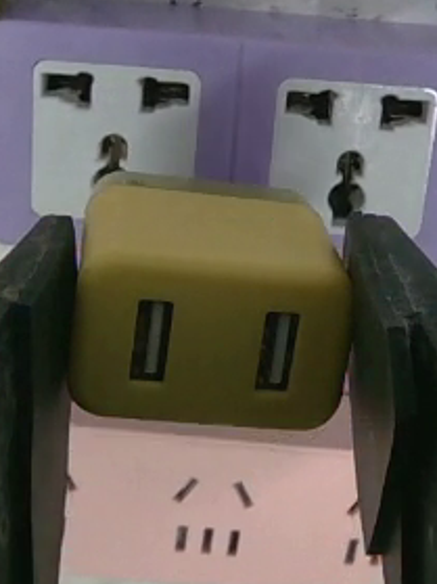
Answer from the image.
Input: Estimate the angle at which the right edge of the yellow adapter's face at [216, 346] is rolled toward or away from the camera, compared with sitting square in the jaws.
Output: 2° away
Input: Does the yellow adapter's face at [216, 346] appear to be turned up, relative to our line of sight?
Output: No
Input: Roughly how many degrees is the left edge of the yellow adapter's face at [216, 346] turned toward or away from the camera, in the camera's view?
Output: 0°
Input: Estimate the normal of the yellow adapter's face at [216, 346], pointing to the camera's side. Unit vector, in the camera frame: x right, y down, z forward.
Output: (0.01, 0.41, -0.91)
